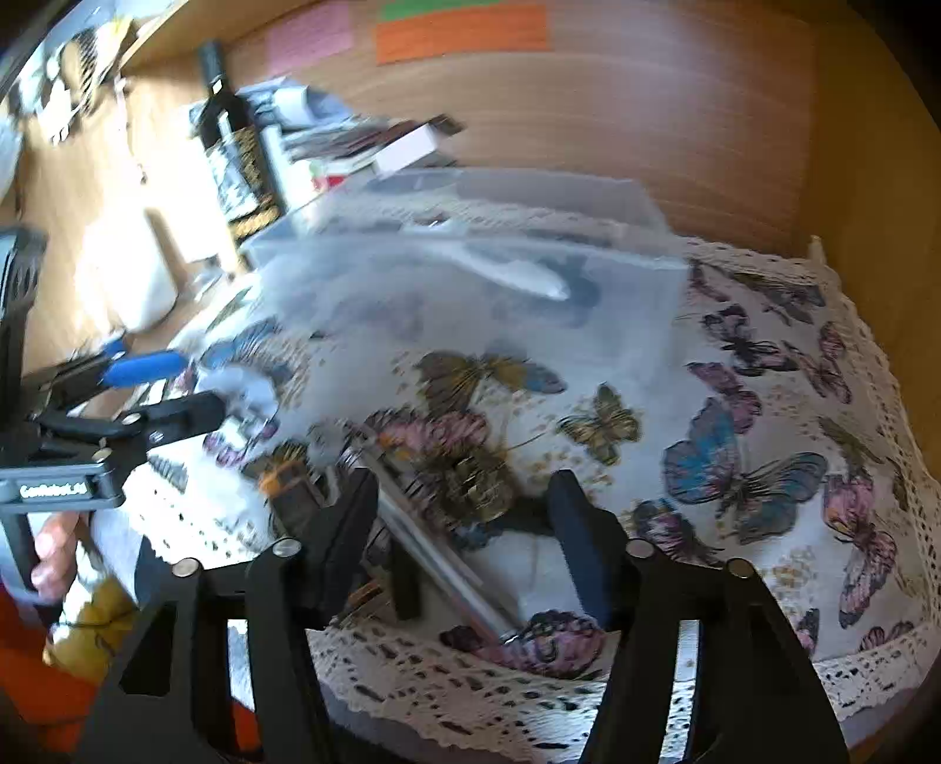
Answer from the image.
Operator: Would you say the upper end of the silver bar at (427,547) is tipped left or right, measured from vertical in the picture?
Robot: Left
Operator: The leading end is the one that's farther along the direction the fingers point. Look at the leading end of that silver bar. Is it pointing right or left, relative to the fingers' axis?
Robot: Left
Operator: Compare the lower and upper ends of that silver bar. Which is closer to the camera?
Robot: Lower
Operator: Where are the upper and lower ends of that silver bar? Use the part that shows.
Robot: (353,444) and (508,642)
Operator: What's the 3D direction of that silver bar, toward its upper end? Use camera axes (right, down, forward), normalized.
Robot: (-0.62, -0.54, 0.57)
